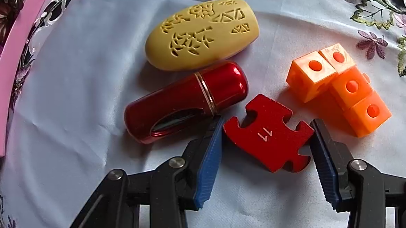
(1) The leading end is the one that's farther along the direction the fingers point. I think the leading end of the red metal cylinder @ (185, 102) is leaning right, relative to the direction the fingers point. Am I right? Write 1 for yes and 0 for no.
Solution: 1
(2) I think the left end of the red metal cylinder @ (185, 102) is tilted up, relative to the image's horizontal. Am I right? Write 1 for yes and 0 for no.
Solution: 0
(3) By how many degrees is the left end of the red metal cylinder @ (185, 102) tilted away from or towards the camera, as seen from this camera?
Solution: away by 5 degrees
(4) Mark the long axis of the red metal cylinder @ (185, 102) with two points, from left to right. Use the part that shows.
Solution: (127, 130) and (244, 74)
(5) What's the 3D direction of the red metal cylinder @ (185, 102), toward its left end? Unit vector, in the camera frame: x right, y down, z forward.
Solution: (-0.90, 0.44, 0.04)
